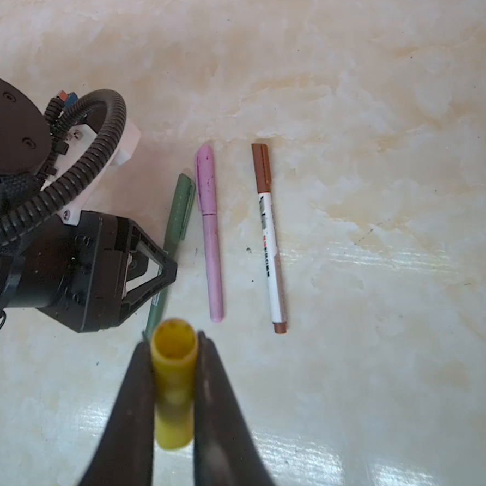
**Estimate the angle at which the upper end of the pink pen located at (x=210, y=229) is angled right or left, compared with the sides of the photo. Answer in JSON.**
{"direction": "left", "degrees": 5}

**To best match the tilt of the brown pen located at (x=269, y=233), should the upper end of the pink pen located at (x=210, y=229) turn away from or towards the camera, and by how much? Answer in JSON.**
{"turn": "away", "degrees": 1}

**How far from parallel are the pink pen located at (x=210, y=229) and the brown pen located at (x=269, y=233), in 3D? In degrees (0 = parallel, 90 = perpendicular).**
1 degree

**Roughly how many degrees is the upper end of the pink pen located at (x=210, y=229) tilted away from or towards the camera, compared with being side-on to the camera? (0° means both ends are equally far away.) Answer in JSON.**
{"direction": "away", "degrees": 4}

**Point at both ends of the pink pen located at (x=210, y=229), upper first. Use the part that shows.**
(x=203, y=144) and (x=217, y=322)

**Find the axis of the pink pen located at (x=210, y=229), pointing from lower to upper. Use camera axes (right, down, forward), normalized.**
x=-0.09, y=-1.00, z=0.02

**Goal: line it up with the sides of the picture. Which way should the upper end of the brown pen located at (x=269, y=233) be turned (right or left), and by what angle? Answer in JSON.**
{"turn": "right", "degrees": 6}

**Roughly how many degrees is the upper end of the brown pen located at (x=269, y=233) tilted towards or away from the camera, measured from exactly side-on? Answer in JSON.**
{"direction": "away", "degrees": 3}

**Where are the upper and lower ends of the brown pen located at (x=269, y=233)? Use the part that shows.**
(x=259, y=143) and (x=280, y=333)

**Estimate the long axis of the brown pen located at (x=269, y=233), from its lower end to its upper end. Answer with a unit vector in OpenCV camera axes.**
x=-0.08, y=-1.00, z=0.04

